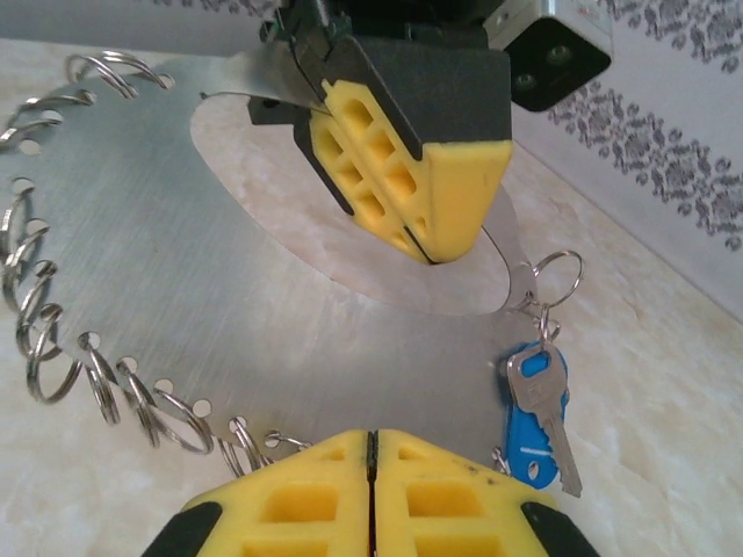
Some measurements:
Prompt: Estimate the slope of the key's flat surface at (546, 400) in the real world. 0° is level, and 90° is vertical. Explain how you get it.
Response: Normal (right, down, forward): (0.41, -0.16, -0.90)
Up: (0.26, -0.71, -0.65)
Result: 36 degrees

